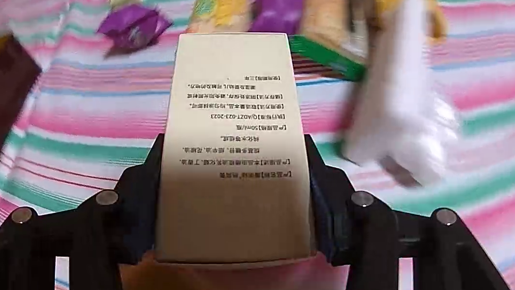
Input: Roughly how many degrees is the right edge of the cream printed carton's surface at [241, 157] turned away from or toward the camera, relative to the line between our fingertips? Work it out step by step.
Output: Normal (right, down, forward): [0.07, -0.42, -0.91]
Line between the fingertips: [1.00, -0.01, 0.09]
Result: 0 degrees
